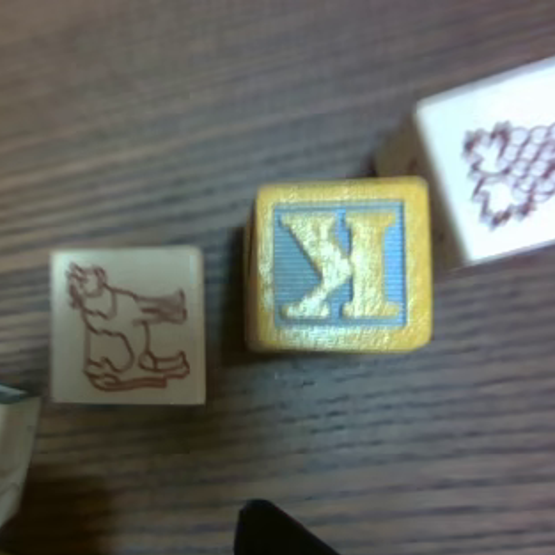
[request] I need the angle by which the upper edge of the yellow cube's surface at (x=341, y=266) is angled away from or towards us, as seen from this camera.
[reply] 8° away from us
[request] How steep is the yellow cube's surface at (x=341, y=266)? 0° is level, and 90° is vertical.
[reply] 1°
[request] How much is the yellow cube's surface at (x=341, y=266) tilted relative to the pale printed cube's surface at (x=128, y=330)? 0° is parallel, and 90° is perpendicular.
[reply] 1°
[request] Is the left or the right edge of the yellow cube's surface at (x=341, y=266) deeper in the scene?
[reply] The right edge
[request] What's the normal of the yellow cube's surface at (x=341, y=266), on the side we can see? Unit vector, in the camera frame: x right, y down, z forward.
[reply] x=0.12, y=-0.11, z=-0.99
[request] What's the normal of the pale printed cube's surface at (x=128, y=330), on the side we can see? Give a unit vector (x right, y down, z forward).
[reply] x=0.12, y=-0.13, z=-0.99
